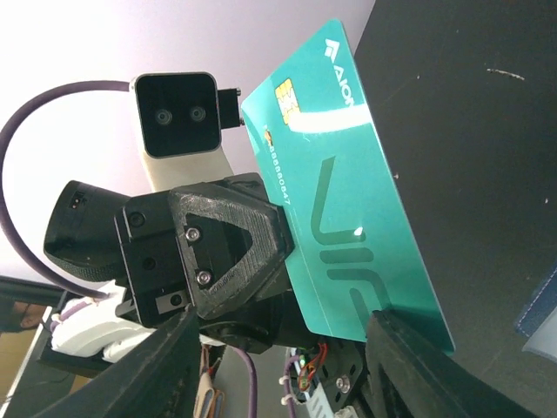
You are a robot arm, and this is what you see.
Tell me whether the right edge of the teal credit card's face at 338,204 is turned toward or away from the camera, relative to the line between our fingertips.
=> Toward the camera
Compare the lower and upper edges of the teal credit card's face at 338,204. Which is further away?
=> The lower edge
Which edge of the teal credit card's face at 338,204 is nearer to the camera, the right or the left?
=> The right edge
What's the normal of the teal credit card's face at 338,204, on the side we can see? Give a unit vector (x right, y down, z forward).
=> [-0.75, 0.28, -0.59]
